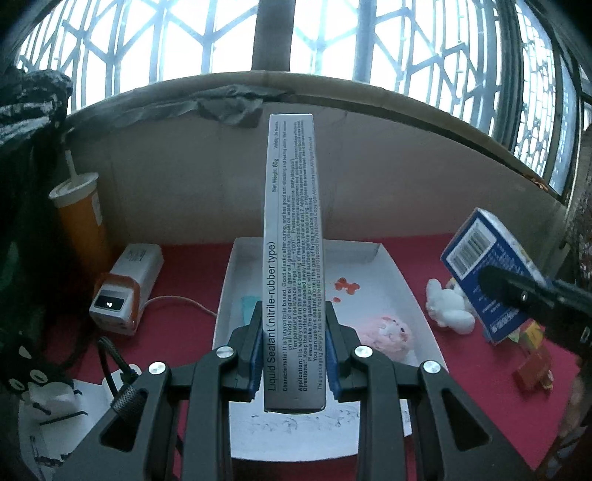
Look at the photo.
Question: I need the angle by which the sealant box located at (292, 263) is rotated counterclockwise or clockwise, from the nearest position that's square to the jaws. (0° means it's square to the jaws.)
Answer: Counterclockwise by 2 degrees.

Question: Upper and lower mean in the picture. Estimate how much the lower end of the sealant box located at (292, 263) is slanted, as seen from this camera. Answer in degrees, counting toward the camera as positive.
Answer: 21

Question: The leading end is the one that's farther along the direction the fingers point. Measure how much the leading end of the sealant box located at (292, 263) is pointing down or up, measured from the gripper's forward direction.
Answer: Up by 58 degrees.

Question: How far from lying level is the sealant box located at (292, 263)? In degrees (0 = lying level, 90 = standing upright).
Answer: 36 degrees.

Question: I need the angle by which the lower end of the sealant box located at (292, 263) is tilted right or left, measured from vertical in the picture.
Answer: Right by 1 degree.

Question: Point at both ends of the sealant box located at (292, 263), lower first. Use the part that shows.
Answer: (295, 413) and (289, 114)

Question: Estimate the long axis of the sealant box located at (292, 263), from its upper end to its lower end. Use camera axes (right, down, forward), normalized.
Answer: x=0.03, y=0.94, z=-0.33

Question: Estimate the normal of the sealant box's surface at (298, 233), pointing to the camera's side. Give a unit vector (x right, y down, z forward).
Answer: x=0.01, y=-0.32, z=-0.95

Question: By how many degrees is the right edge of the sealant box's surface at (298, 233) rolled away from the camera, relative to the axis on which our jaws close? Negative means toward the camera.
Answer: -1

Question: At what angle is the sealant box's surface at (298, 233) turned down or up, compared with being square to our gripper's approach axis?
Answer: Up by 32 degrees.

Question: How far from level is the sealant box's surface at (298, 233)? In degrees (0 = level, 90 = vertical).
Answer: 37 degrees.

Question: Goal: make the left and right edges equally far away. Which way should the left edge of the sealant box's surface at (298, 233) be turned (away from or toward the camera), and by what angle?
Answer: Turn it away from the camera by 1 degree.

